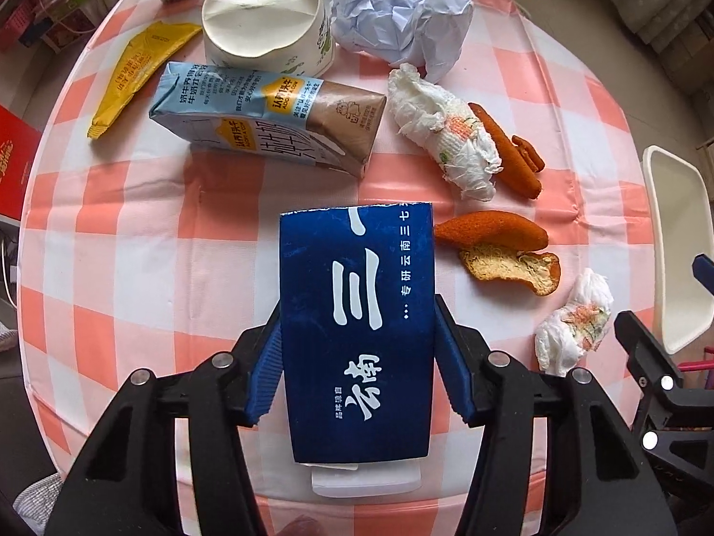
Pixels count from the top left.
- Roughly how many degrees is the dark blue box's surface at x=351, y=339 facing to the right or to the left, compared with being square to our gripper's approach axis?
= right by 1°
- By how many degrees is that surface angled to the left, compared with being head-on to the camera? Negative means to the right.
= 0
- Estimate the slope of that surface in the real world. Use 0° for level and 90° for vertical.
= 3°
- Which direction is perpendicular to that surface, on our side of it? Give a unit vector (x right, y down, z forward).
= x=0.02, y=0.00, z=-1.00
